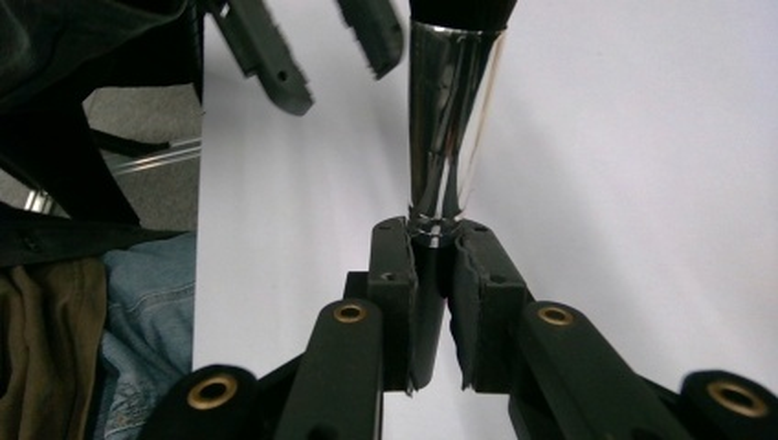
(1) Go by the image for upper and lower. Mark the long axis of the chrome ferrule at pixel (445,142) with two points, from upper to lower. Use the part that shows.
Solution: (459,25) and (432,247)
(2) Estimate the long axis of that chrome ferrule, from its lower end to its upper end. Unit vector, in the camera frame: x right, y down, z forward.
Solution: x=0.02, y=-0.76, z=-0.65
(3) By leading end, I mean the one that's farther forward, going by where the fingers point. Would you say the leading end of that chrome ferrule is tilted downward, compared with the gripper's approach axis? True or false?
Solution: true
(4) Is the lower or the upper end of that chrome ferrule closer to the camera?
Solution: upper
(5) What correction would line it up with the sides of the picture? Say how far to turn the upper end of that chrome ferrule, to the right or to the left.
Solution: turn it 7 degrees left
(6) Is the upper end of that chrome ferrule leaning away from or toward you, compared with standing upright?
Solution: away
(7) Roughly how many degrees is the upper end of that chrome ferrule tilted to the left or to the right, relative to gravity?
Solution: 7 degrees right
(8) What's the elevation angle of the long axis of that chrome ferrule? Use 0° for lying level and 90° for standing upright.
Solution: 72 degrees
